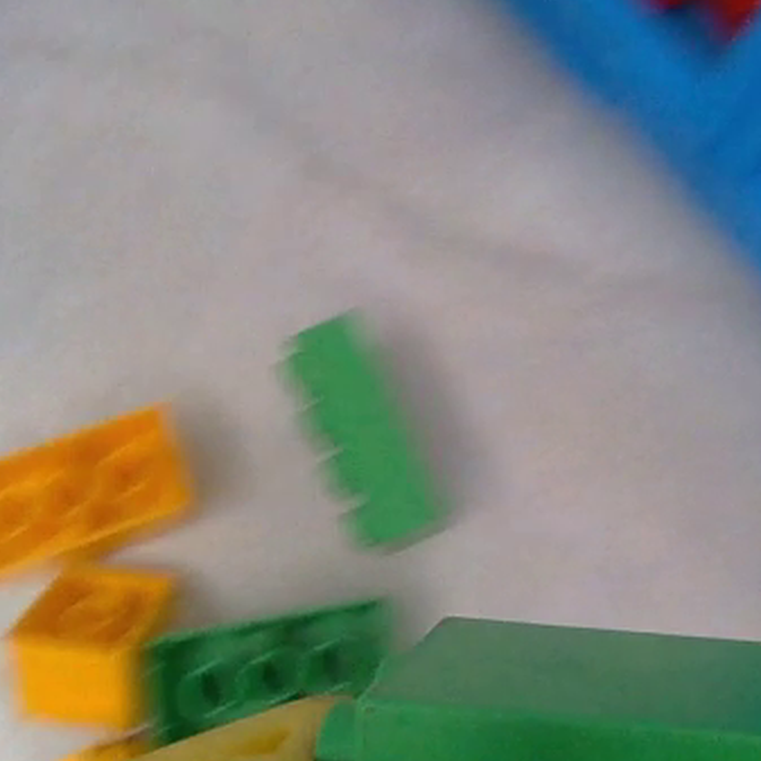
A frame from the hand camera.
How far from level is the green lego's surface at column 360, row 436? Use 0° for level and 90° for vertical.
1°
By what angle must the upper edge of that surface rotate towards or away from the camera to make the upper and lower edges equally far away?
turn it towards the camera by 14°
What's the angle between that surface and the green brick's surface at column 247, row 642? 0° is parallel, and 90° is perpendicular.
3°
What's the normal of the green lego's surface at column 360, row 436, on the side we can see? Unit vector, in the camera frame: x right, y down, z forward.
[-0.14, -0.29, -0.95]
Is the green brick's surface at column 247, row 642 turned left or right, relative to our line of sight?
left
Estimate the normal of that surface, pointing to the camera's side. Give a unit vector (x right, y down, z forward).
[-0.11, -0.33, -0.94]
